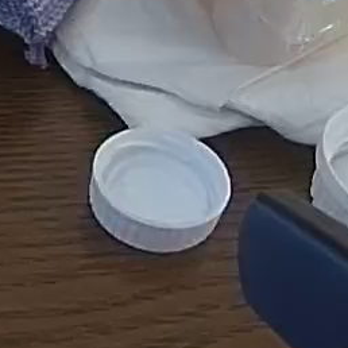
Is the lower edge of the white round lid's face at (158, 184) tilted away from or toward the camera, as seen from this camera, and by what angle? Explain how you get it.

Normal (right, down, forward): x=0.22, y=-0.65, z=-0.72
Result: toward the camera by 41 degrees

